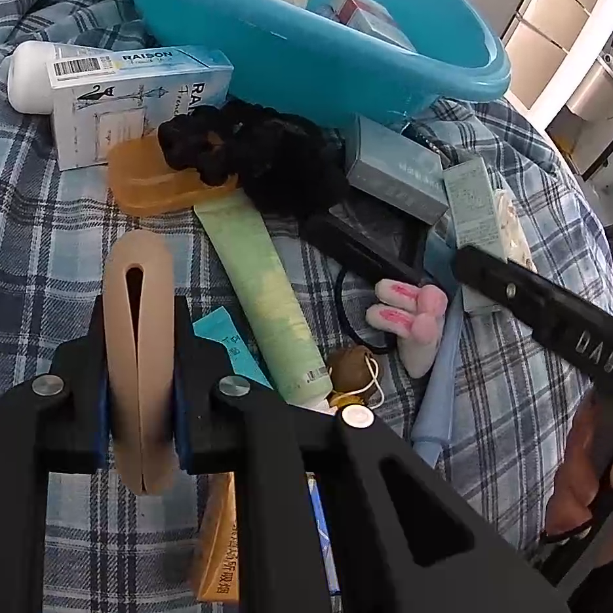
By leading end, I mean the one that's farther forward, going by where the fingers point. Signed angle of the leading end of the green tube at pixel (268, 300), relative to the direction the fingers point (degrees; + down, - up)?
-36
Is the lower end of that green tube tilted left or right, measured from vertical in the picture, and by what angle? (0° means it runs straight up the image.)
right by 24°
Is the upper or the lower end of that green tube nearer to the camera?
the lower end
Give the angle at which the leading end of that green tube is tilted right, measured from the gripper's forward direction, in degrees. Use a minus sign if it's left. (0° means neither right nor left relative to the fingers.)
-18
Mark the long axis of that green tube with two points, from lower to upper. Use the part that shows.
(313, 407) and (218, 194)
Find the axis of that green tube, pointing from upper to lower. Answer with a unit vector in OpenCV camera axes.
[0.43, 0.87, -0.25]
